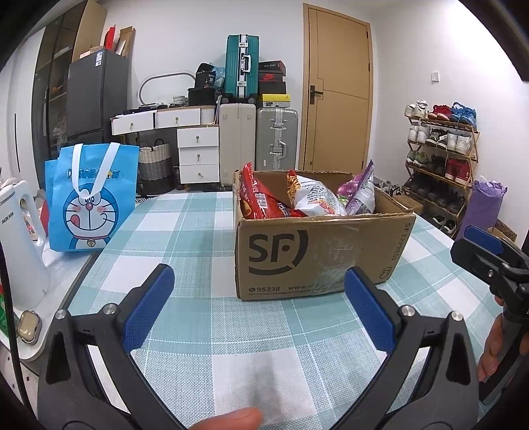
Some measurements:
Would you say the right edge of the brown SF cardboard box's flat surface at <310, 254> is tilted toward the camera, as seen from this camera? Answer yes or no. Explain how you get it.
Normal (right, down, forward): x=0.12, y=0.47, z=-0.87
Result: No.
